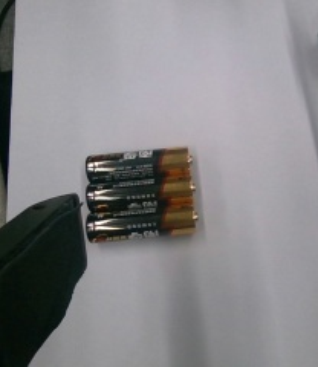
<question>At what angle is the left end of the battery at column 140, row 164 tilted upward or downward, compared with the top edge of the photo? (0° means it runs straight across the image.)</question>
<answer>downward by 7 deg</answer>
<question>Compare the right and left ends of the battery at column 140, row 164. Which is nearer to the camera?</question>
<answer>the right end</answer>
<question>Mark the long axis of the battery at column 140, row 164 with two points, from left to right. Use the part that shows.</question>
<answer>column 86, row 170 and column 191, row 158</answer>
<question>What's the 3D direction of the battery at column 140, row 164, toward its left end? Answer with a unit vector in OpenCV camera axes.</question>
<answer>(-0.99, 0.12, 0.12)</answer>
